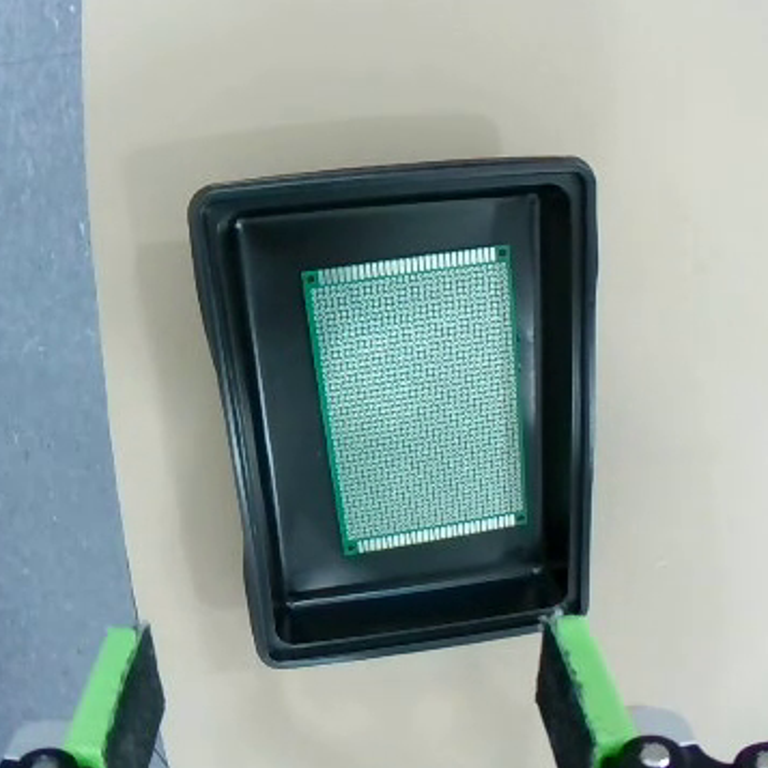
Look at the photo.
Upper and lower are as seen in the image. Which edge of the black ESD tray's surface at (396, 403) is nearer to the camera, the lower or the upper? the upper edge
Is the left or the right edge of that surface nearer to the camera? the left edge
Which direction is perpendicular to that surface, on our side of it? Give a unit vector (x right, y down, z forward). [0.13, 0.29, -0.95]
